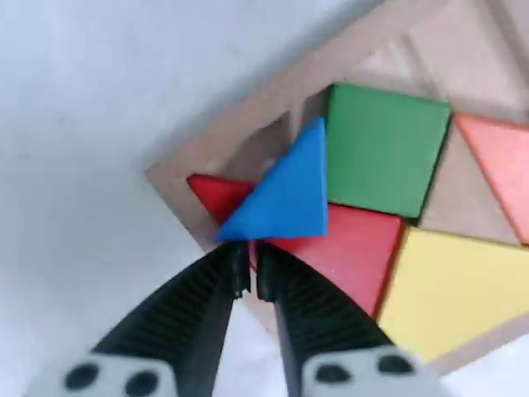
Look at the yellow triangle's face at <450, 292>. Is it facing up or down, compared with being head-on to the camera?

down

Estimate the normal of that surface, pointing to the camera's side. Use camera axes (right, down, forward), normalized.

(-0.01, 0.31, -0.95)

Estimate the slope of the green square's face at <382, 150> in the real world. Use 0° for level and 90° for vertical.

1°

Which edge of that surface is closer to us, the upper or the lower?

the upper edge

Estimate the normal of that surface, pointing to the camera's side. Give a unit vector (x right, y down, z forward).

(-0.02, 0.26, -0.97)

